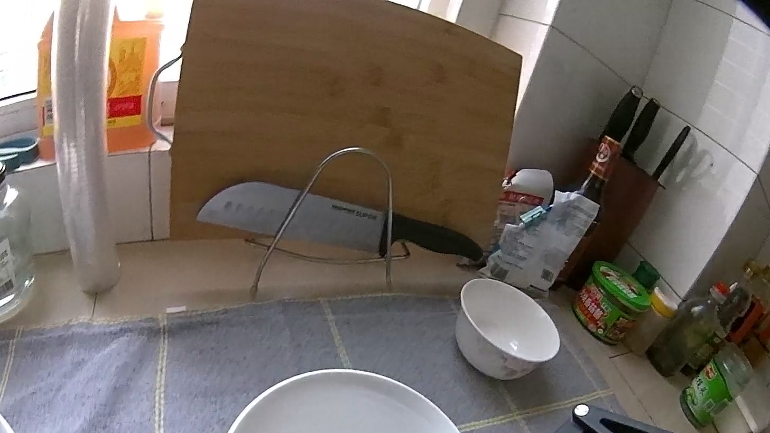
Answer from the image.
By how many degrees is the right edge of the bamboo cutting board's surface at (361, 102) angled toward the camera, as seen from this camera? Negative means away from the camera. -24
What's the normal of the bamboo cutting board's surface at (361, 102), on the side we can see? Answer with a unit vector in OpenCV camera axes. (0.45, 0.19, -0.87)
